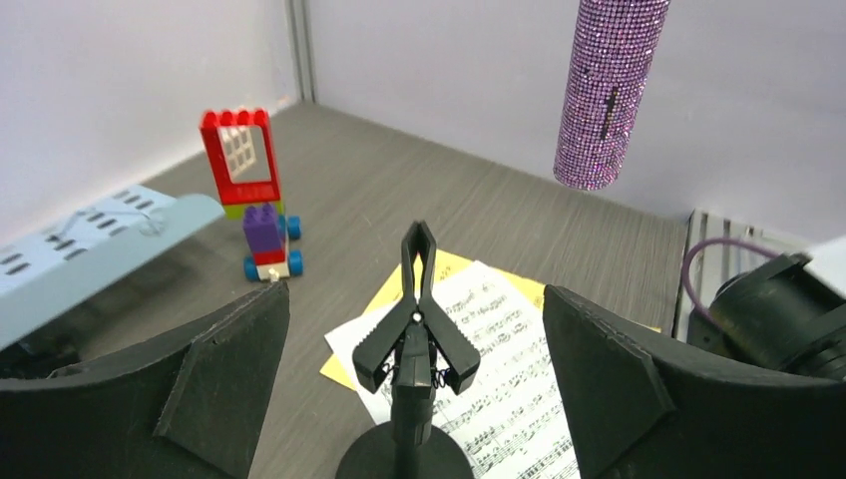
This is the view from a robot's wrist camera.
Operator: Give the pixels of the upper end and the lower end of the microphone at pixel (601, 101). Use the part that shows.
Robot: (619, 0) and (585, 190)
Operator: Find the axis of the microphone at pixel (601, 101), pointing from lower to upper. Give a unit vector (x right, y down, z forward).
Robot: (-0.09, -0.75, -0.65)
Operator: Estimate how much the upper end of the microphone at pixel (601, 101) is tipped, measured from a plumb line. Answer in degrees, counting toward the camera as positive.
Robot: 3
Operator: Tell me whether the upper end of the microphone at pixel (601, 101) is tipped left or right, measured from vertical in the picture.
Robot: right
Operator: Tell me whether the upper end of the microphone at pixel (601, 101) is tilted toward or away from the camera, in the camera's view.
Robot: toward the camera
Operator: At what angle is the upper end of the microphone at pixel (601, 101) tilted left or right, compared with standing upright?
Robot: 8 degrees left
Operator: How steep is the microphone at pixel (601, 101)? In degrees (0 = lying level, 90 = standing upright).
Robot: 81 degrees
